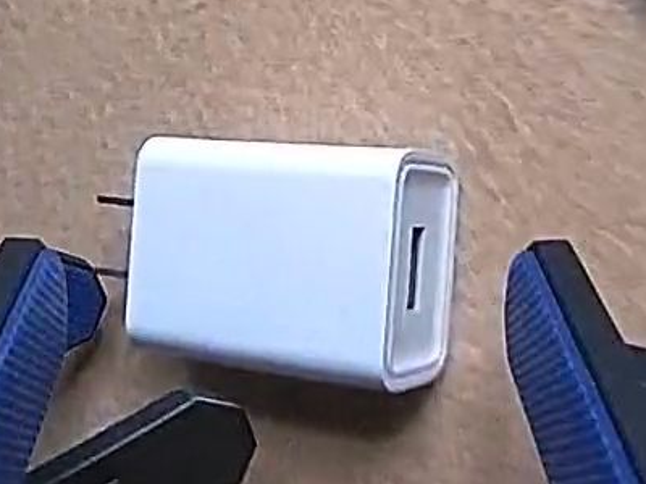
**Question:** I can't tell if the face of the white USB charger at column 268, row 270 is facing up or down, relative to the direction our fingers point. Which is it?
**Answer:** up

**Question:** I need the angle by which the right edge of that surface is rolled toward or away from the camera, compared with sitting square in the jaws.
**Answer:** 32° toward the camera

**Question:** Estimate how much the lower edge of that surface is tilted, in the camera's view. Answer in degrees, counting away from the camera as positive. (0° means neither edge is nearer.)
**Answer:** 2

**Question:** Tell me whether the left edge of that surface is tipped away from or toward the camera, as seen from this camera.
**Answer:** away from the camera

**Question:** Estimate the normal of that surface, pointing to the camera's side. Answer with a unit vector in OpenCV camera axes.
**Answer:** (-0.49, 0.01, -0.87)

